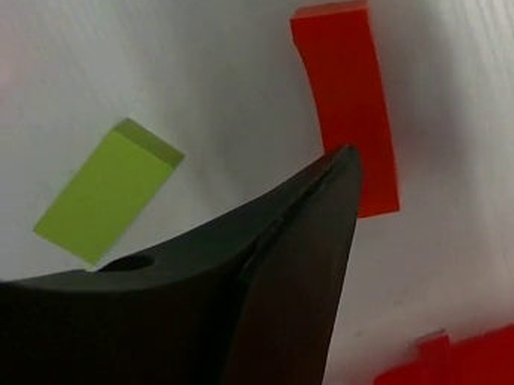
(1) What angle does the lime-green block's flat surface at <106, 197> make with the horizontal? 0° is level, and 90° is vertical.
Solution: 1°
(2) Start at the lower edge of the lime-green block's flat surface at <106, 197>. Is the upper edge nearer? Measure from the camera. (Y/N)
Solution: Y
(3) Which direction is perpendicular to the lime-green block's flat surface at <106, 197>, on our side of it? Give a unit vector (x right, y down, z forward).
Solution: x=-0.19, y=0.44, z=-0.88
